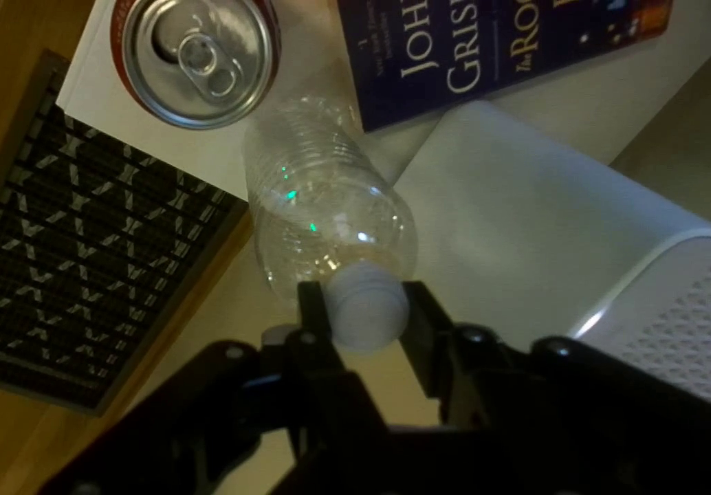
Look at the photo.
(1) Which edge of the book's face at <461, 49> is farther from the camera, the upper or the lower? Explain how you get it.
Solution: Normal (right, down, forward): (0.30, 0.53, -0.79)
Result: the lower edge
